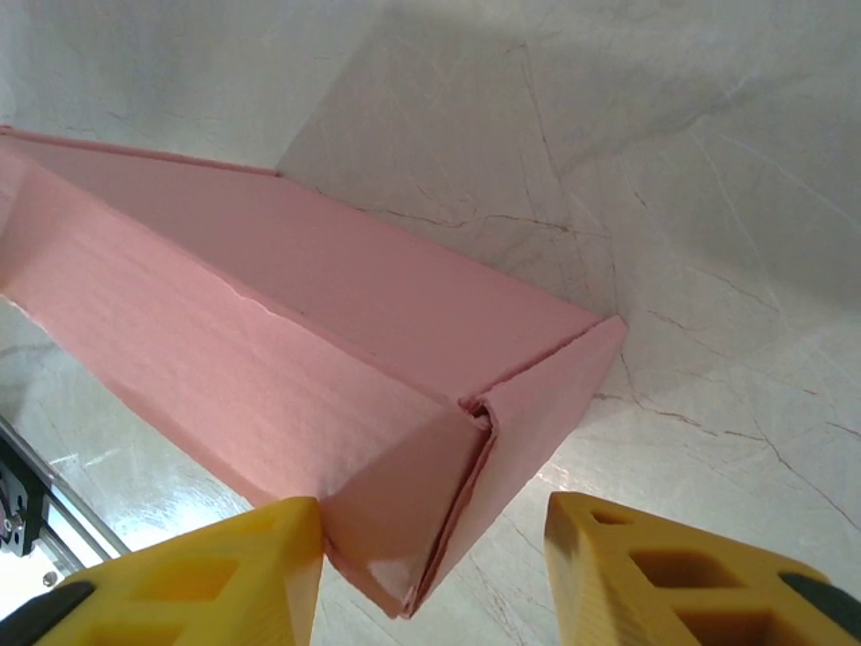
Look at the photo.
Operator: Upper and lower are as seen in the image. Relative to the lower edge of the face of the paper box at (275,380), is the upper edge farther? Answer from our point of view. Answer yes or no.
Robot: no
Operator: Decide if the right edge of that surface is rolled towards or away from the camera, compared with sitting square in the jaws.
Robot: towards
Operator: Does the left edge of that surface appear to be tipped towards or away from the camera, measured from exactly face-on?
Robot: away
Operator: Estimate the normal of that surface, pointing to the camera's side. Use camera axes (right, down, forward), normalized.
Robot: x=-0.46, y=0.13, z=-0.88
